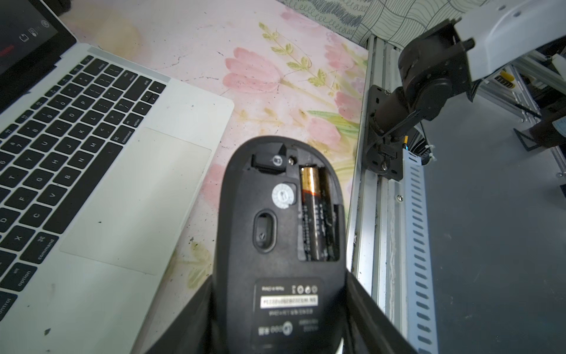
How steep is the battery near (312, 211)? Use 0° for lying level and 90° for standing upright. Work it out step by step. Ends: lower (316, 260); upper (309, 166)
Axis, upper to lower (right, down, forward): [0.02, 0.94, -0.34]
Up: [0.29, -0.43, -0.85]
Result: 6 degrees
